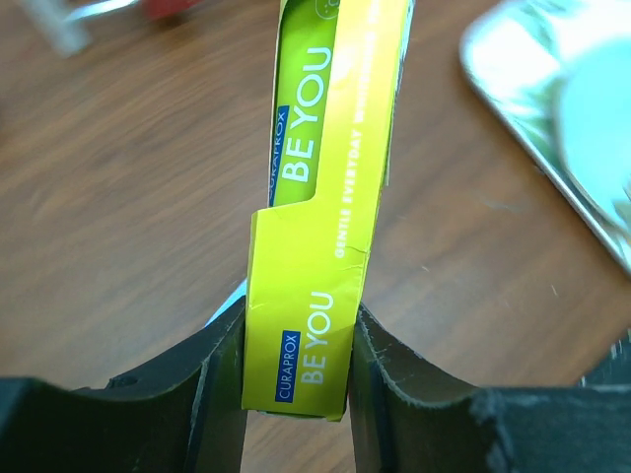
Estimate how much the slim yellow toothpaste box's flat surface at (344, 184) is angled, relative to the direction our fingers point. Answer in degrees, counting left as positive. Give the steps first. Normal (right, down, forward): (-0.05, 0.15, -0.99)
Fingers: (0.00, -0.74, 0.67)
Result: 4
